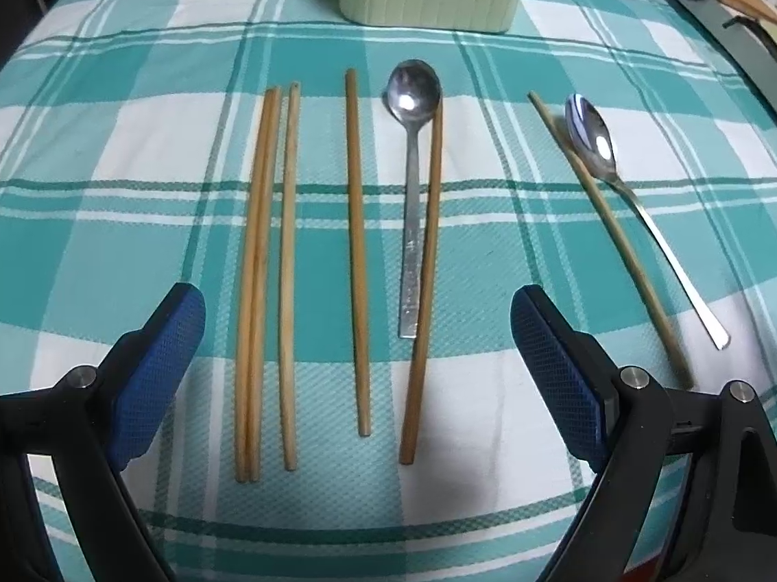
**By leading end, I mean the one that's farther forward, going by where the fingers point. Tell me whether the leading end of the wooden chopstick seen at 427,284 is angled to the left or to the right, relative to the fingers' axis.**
To the right.

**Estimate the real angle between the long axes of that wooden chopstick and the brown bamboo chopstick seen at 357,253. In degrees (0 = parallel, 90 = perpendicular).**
11 deg.

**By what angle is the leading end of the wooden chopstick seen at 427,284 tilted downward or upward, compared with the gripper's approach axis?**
36 deg upward.

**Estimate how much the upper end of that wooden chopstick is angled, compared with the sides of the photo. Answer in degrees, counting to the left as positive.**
-5

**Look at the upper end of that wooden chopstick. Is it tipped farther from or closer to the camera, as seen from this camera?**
Farther from the camera.

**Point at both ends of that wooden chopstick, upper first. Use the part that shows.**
438,102 and 405,464

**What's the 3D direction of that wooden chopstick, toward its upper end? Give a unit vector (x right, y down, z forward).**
(0.12, -0.91, 0.40)

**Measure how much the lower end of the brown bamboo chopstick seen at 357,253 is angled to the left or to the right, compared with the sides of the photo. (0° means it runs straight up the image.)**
2 deg to the right.

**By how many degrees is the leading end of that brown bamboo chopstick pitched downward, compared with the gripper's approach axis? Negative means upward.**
-36

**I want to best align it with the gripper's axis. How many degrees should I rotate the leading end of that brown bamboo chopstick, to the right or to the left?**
Turn it 2 deg to the right.

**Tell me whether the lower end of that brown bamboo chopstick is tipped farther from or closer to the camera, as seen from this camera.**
Closer to the camera.

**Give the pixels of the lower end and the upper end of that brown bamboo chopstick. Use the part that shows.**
364,436 and 350,68

